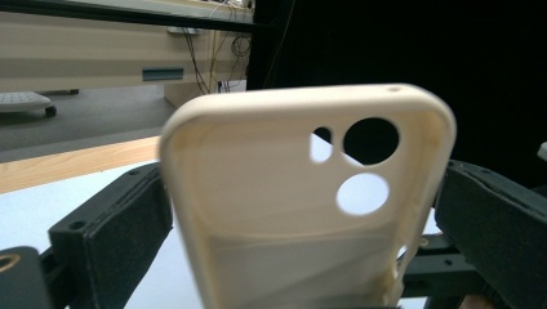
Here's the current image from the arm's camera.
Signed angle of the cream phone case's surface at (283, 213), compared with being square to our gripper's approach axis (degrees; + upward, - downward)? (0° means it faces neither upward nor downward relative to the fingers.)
-11
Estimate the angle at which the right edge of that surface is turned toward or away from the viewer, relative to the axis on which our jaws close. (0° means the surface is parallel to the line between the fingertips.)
Away by 7 degrees
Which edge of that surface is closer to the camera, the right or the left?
Left
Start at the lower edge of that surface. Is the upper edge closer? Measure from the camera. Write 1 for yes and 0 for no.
1
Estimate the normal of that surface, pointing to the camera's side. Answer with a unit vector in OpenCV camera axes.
(0.12, 0.49, -0.86)
